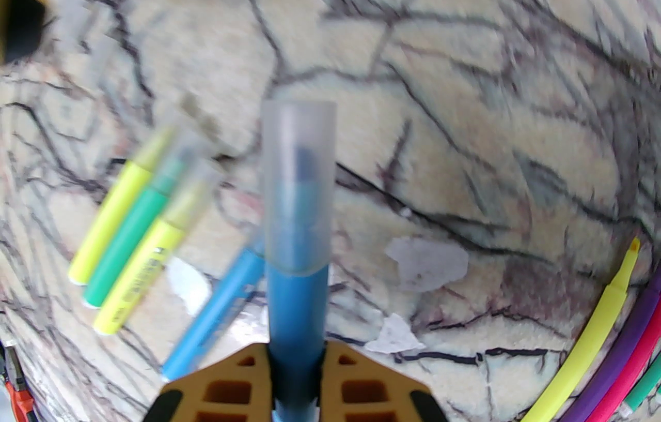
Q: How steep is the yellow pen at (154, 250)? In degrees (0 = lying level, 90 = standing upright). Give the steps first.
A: Ends: lower (99, 333); upper (216, 165)
Axis, upper to lower (right, down, forward): x=-0.64, y=0.76, z=0.11
Up: x=-0.18, y=0.04, z=-0.98
Result: 2 deg
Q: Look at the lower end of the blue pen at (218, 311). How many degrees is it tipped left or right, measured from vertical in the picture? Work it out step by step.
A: Ends: lower (168, 382); upper (269, 236)
Result: left by 35 deg
